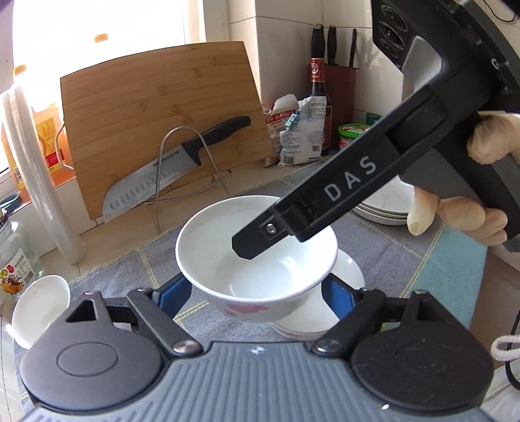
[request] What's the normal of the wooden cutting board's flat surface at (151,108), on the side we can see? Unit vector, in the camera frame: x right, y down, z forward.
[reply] (0.51, 0.12, -0.85)
